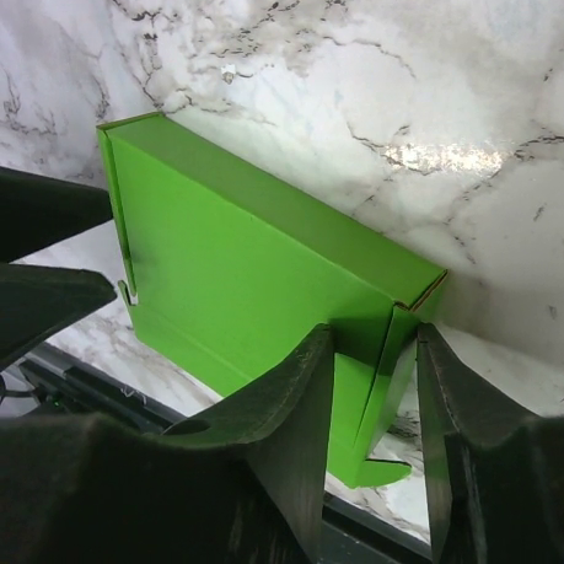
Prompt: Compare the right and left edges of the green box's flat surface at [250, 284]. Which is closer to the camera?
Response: The right edge.

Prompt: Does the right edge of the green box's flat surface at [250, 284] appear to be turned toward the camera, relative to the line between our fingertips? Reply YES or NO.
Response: YES

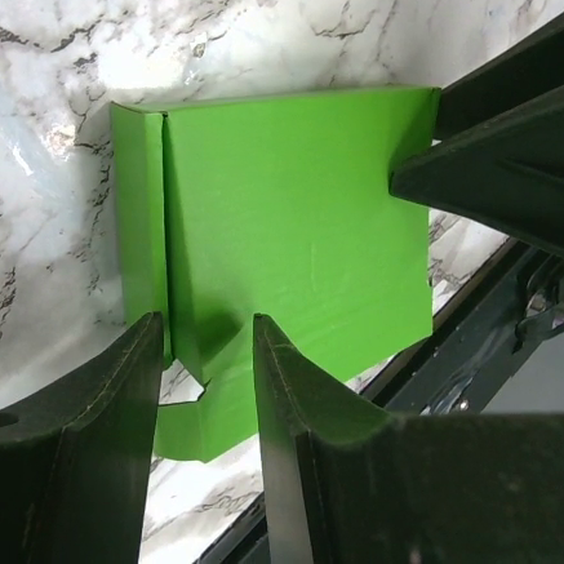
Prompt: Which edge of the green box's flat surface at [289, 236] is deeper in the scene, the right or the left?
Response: The right edge.

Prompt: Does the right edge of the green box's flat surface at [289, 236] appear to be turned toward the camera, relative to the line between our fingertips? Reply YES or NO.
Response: NO

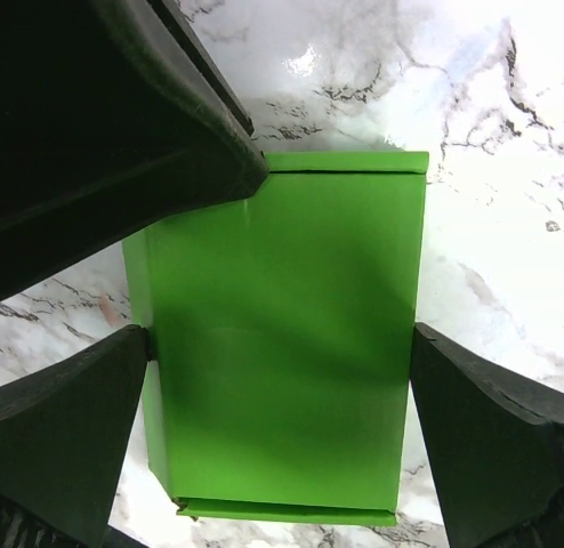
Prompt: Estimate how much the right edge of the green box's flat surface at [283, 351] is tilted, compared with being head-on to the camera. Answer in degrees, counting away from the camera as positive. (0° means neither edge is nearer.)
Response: -5

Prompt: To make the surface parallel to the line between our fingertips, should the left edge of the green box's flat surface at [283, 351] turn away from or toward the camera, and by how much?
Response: Turn it 3 degrees toward the camera.

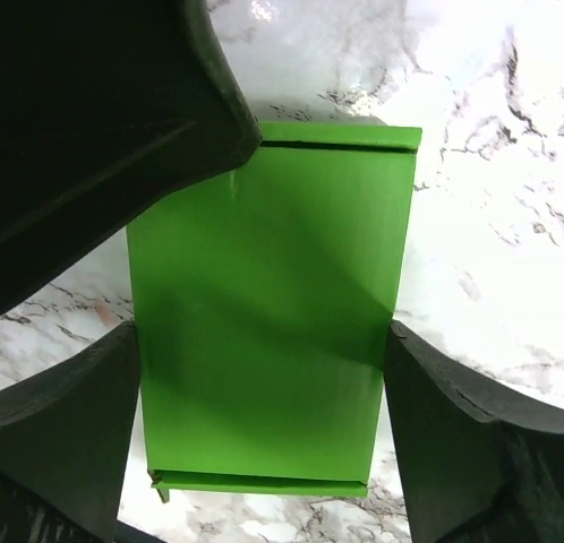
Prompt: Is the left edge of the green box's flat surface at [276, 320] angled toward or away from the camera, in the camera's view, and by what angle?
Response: 1 degree toward the camera.

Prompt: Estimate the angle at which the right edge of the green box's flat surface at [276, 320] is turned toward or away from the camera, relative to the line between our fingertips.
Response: 1 degree away from the camera.

